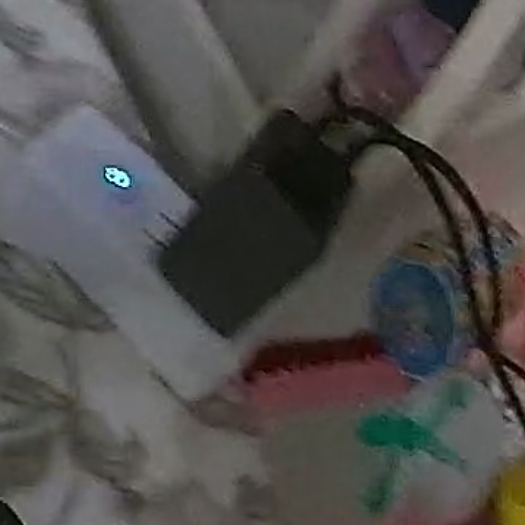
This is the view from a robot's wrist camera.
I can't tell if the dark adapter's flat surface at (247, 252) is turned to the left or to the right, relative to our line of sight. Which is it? left
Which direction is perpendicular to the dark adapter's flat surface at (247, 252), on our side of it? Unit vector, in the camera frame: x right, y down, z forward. x=-0.44, y=0.54, z=-0.72
